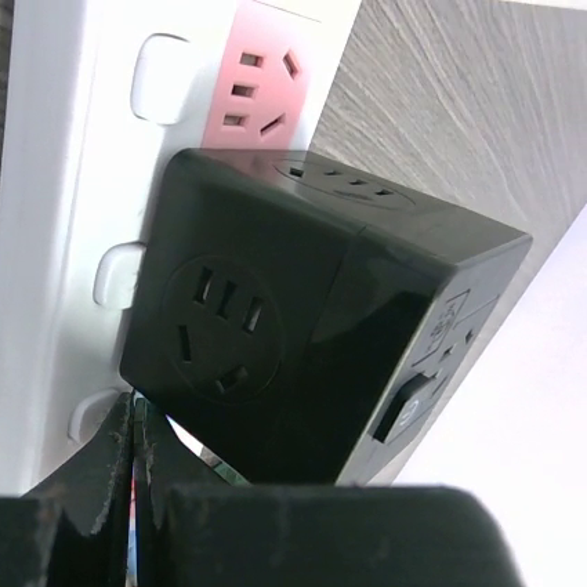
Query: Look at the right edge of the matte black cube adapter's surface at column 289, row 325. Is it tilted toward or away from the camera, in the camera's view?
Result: Toward the camera
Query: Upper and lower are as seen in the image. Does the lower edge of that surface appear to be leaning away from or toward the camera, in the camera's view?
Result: Away from the camera
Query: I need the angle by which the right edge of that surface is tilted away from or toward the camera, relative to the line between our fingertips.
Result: 46 degrees toward the camera
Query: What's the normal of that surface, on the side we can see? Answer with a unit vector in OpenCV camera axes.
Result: (-0.50, 0.14, -0.85)
